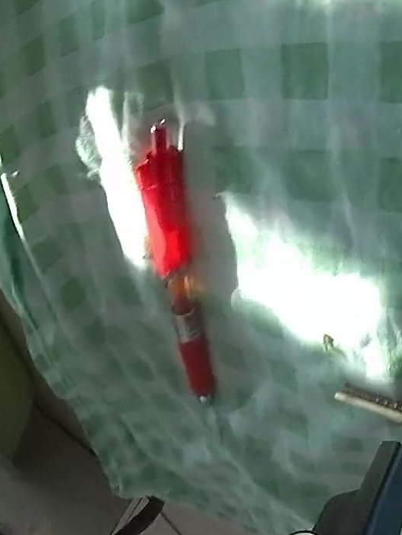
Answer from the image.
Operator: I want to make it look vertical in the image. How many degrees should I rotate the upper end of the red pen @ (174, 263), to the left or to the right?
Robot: turn it to the right by 11°
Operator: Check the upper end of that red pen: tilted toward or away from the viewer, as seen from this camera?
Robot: toward the viewer
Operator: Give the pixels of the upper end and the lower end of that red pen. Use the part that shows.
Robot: (156, 122) and (209, 402)
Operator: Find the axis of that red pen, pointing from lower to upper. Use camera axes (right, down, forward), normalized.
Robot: [-0.14, -0.77, -0.62]
